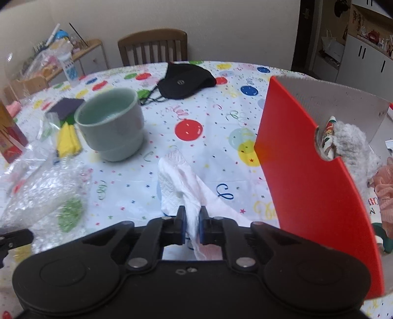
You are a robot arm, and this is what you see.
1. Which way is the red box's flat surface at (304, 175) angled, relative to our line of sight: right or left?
left
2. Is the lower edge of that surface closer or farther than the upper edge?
farther
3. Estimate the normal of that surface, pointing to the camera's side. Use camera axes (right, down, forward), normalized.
(-1.00, 0.08, -0.04)
